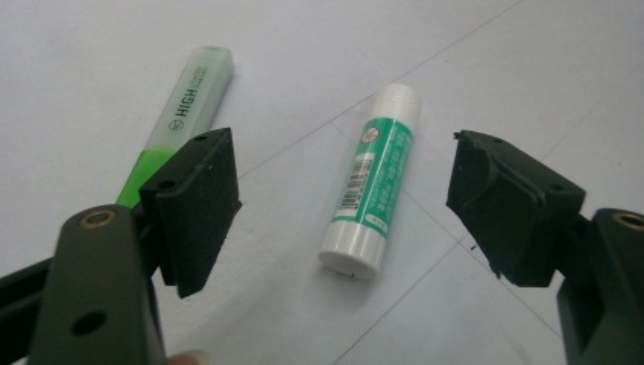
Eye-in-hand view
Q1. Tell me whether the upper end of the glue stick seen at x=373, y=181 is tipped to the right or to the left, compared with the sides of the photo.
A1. right

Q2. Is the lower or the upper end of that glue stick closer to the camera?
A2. lower

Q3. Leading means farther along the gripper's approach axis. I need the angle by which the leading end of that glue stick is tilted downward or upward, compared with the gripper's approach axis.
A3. up by 42°

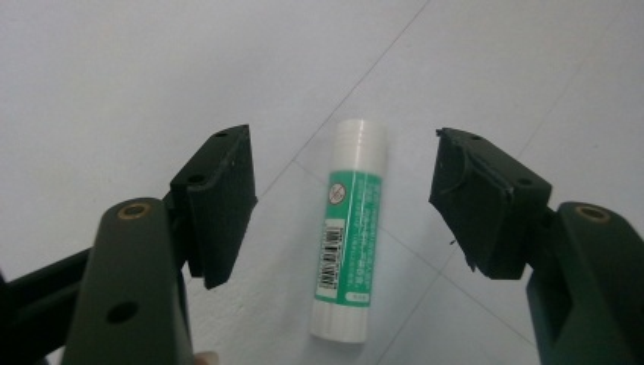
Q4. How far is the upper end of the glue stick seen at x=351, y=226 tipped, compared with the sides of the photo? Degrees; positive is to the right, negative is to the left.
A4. 6

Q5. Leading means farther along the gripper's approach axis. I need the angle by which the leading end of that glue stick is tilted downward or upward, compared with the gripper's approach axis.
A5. up by 59°

